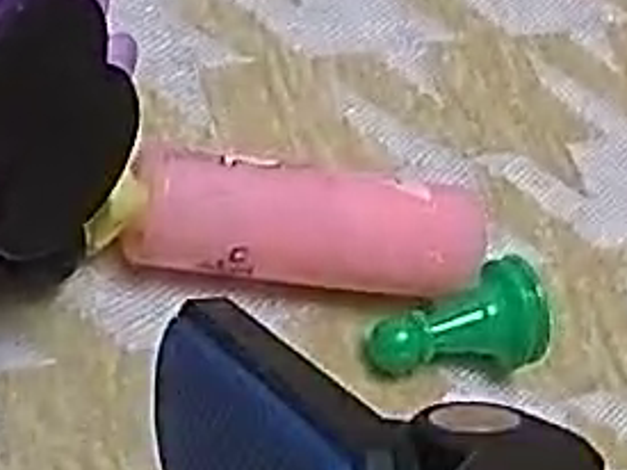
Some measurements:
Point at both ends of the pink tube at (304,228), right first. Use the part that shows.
(486,254) and (123,201)
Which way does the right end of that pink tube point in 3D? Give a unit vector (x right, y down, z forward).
(0.88, 0.14, 0.45)
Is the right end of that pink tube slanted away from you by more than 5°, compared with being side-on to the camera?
yes
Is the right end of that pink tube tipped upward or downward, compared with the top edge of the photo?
down
